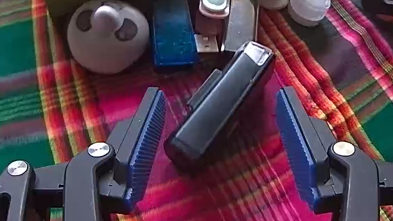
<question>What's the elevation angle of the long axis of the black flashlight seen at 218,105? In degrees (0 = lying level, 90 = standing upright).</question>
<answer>1 degree</answer>
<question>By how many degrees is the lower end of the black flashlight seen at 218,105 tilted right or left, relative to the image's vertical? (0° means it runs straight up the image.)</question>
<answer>left by 35 degrees</answer>
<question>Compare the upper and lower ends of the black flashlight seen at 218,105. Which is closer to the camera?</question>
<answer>the lower end</answer>
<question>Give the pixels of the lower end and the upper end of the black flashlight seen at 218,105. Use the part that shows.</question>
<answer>174,165 and 261,43</answer>
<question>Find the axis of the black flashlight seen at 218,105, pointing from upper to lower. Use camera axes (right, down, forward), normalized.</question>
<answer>[-0.55, 0.74, -0.38]</answer>
